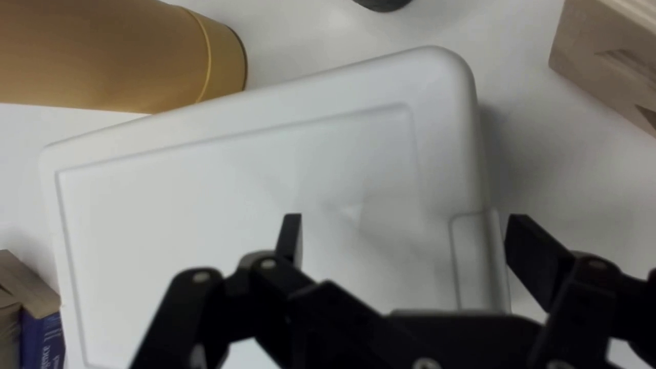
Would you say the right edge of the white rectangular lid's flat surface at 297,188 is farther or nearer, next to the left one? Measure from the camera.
nearer
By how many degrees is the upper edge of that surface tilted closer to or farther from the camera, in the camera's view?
closer to the camera by 8 deg
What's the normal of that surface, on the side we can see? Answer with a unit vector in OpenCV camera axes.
[-0.41, 0.11, -0.91]
